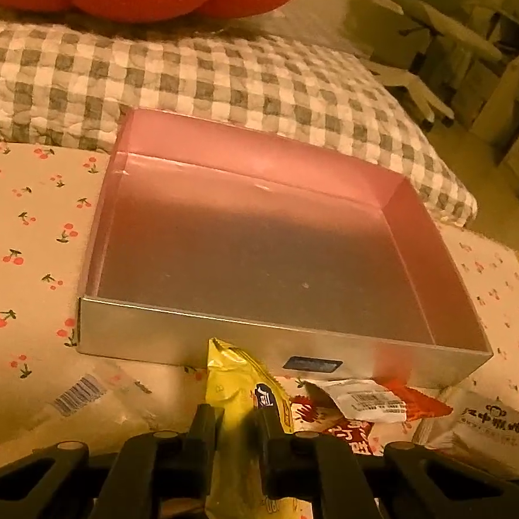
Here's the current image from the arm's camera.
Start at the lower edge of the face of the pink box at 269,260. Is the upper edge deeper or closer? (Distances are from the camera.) Deeper.
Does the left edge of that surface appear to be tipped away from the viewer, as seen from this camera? No.
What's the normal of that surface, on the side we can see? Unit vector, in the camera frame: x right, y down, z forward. (0.32, -0.68, -0.66)
